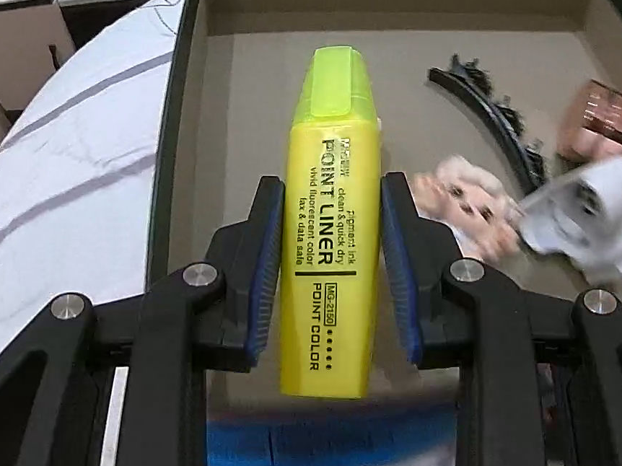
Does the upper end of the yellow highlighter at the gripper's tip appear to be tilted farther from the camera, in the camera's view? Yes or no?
yes
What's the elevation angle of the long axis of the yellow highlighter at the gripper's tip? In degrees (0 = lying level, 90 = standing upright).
8 deg
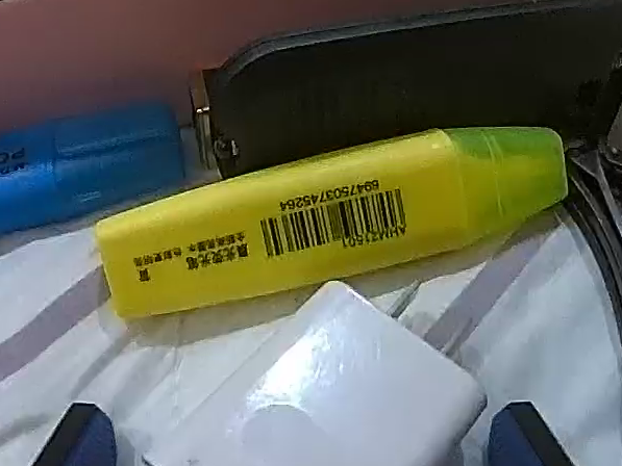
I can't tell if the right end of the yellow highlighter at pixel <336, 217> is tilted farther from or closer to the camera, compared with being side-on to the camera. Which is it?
farther from the camera
